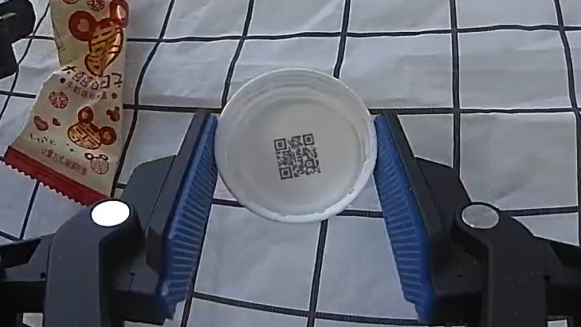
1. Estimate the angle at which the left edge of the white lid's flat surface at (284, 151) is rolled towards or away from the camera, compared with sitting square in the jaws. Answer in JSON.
{"direction": "away", "degrees": 13}
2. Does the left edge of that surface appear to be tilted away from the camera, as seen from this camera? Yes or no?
yes
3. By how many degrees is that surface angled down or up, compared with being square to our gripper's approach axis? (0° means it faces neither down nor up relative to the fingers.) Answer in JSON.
{"direction": "up", "degrees": 30}
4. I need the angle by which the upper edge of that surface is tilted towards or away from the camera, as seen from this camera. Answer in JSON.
{"direction": "towards", "degrees": 2}
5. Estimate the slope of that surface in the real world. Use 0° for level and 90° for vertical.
23°
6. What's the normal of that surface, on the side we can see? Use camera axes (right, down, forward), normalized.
x=-0.23, y=0.06, z=-0.97
